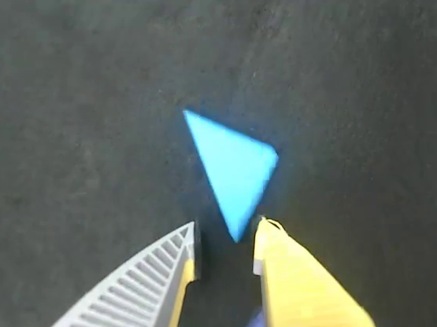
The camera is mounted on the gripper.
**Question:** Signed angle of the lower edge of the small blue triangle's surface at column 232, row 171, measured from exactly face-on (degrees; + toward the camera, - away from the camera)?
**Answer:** -4

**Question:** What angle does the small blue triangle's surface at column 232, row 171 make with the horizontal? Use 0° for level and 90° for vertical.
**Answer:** 1 degree

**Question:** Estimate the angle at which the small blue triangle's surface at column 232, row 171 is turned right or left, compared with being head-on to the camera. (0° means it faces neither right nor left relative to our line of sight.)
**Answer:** 3 degrees right

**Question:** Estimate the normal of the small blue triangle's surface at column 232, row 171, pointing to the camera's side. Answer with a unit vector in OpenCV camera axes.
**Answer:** x=0.02, y=0.04, z=-1.00

